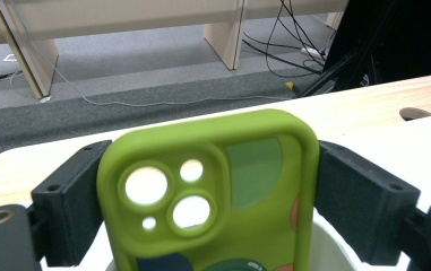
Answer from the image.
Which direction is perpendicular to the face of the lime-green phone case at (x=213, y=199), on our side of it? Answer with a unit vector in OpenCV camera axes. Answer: [0.23, 0.27, -0.93]
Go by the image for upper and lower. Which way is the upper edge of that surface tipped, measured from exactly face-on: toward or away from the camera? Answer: Toward.
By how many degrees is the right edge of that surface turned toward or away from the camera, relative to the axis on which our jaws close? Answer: Away by 8°.
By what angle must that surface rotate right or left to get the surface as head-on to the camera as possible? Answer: Turn it left by 14°.
